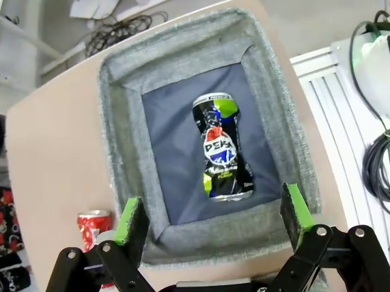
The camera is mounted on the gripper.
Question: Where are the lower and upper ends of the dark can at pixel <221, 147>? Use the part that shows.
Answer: <231, 201> and <211, 93>

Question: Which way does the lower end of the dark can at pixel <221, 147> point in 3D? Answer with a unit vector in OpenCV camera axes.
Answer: (0.15, 0.97, -0.21)

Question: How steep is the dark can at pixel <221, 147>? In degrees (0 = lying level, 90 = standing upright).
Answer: 3 degrees

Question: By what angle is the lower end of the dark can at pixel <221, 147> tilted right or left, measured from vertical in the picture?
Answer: 10 degrees right

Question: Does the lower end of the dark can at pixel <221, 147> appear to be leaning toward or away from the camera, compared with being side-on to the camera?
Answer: toward the camera

